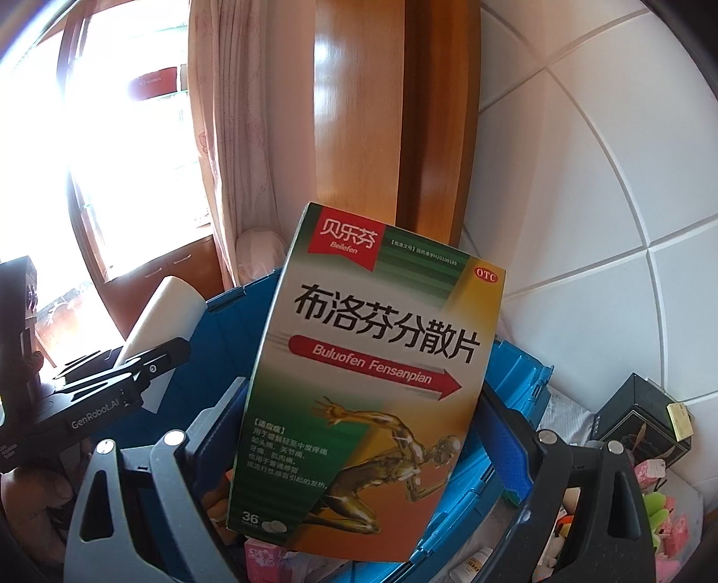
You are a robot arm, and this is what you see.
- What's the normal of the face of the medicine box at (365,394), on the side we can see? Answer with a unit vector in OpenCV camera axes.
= [0.12, -0.18, -0.98]
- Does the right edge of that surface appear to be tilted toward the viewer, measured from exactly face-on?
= no
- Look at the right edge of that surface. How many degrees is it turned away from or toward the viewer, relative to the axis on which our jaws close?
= away from the viewer by 7°
